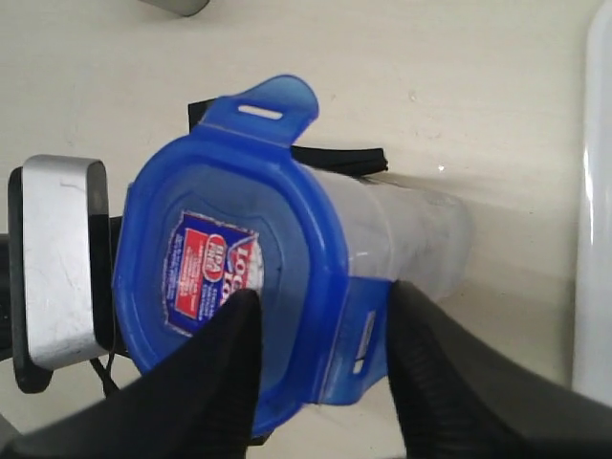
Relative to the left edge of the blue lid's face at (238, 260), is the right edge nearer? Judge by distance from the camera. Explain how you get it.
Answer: Normal (right, down, forward): [-0.59, 0.03, -0.81]
Result: yes
